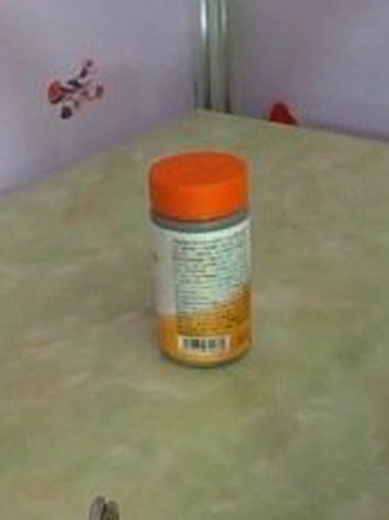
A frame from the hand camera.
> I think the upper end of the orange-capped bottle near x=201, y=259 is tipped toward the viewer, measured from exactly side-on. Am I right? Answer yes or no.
Yes
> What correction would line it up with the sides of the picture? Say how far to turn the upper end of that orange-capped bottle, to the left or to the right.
Turn it to the right by 2°
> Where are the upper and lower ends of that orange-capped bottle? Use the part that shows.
x=196, y=152 and x=205, y=366
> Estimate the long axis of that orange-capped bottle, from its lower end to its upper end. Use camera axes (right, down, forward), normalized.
[-0.04, -0.91, -0.42]
